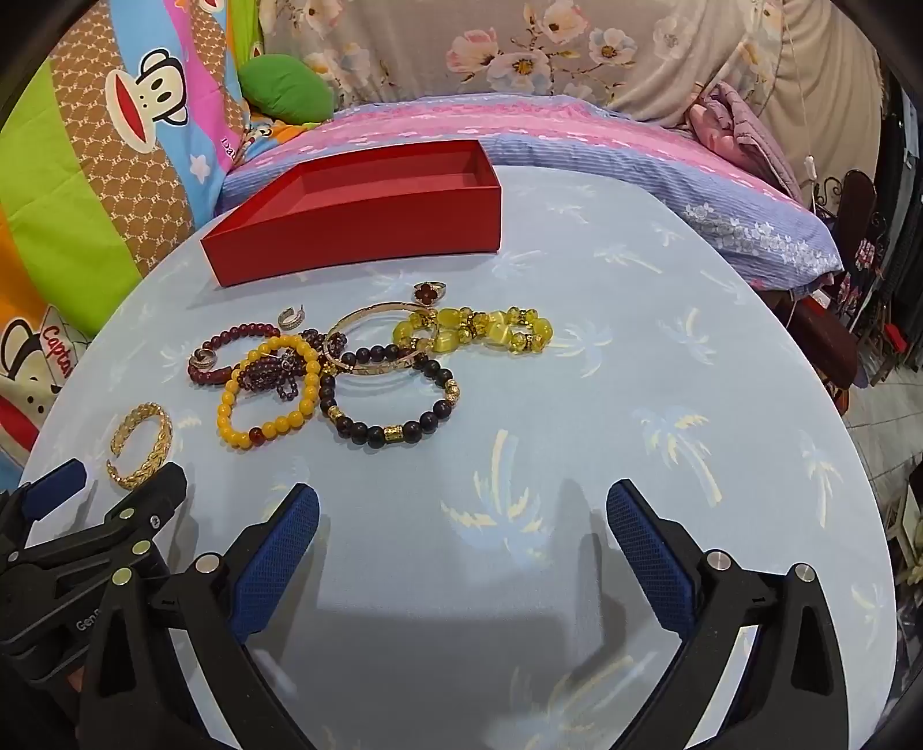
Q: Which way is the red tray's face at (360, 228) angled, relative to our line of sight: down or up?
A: Down.
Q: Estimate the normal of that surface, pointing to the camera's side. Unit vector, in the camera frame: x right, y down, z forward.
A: (0.02, 0.75, -0.66)
